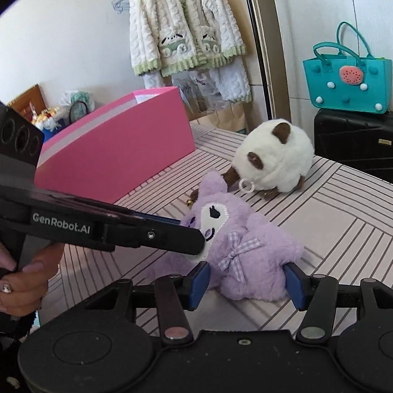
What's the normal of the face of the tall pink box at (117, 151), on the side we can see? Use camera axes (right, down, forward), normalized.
[0.58, 0.35, -0.74]

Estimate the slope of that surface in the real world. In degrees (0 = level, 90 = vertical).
89 deg

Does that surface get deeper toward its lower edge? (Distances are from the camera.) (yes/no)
yes

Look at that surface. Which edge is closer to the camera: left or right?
left

